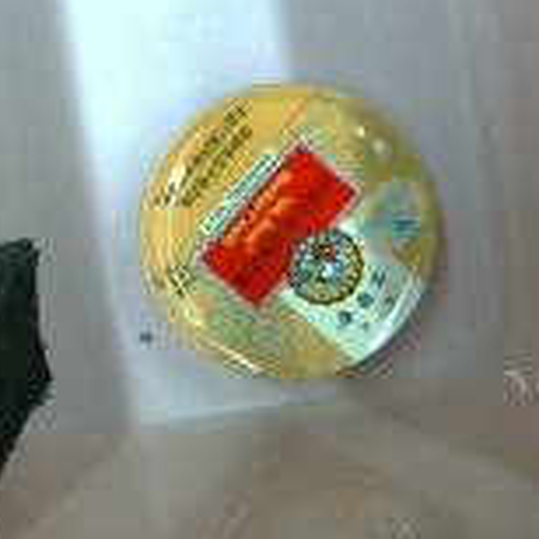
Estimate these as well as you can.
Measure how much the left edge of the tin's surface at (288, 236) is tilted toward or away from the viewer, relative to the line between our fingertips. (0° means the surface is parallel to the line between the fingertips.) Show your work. Normal (right, down, forward): [0.06, 0.10, -0.99]
Line between the fingertips: [1.00, 0.00, 0.05]
Result: 1 degree toward the viewer.
